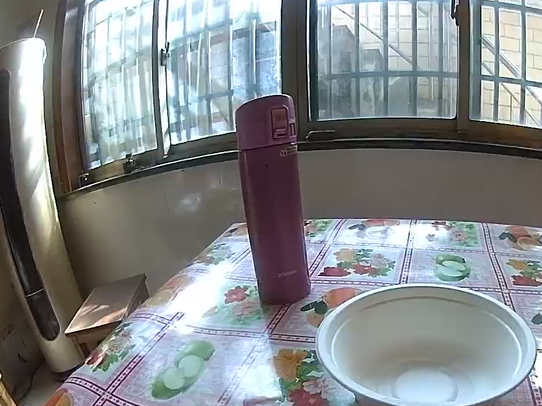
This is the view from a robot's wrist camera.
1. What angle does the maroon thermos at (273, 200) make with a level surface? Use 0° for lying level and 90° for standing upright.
89 deg
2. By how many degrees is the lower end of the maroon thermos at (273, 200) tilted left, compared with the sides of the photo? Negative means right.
-6
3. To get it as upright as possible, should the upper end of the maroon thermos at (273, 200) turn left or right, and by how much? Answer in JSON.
{"turn": "none", "degrees": 0}
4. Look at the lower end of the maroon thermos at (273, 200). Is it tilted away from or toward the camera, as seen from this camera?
Away
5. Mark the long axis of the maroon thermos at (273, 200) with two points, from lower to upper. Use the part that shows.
(287, 304) and (265, 95)
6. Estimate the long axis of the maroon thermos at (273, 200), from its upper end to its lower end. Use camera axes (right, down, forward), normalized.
(0.13, 0.97, 0.23)
